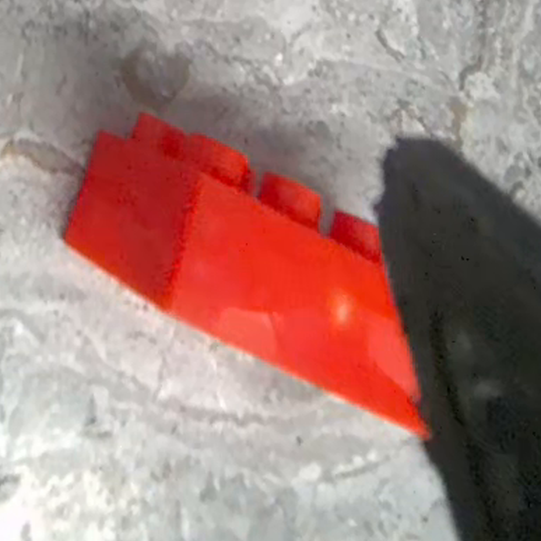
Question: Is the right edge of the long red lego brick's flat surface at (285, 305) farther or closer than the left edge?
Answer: Farther.

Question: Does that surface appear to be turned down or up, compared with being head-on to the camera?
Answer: Down.

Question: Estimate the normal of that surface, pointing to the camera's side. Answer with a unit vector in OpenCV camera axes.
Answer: x=0.60, y=0.27, z=-0.75

